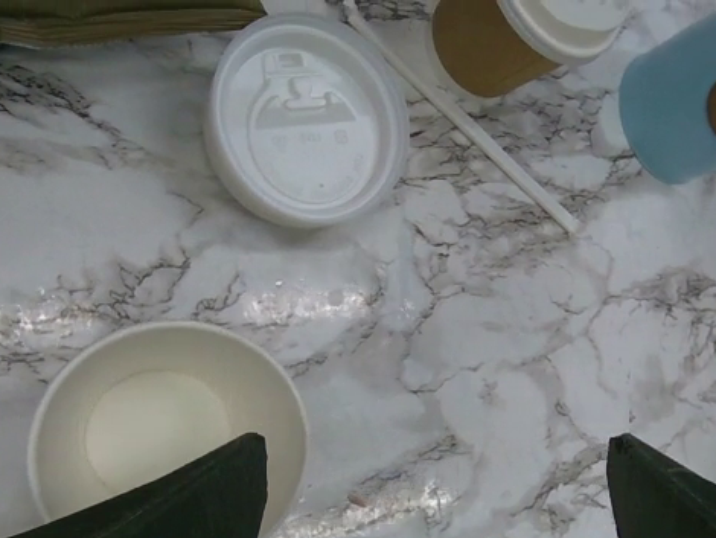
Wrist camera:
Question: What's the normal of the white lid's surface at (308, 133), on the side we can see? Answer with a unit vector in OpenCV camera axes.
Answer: [0.36, -0.04, -0.93]

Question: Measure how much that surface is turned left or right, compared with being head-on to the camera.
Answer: 17° right

